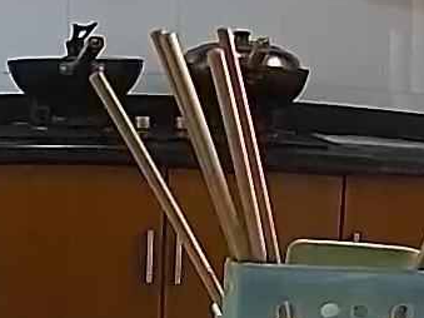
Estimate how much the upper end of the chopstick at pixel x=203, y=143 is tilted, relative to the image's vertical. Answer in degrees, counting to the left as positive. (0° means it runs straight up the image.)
19
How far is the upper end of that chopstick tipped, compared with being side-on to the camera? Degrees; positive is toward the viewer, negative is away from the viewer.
17
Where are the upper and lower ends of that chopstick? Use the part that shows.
x=161, y=28 and x=241, y=260
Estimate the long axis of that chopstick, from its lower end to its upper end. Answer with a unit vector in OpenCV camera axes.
x=-0.30, y=-0.90, z=-0.31
